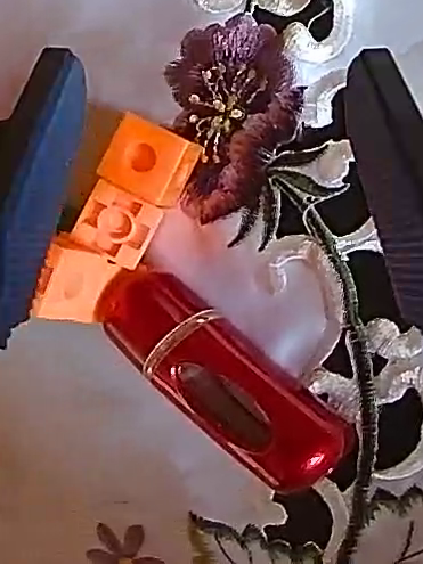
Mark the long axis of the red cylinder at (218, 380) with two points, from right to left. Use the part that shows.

(329, 472) and (114, 279)

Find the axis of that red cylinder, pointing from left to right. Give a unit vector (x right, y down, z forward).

(0.67, 0.63, -0.38)

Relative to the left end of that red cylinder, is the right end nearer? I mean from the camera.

Yep

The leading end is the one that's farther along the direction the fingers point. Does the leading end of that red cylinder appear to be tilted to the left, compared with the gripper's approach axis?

Yep

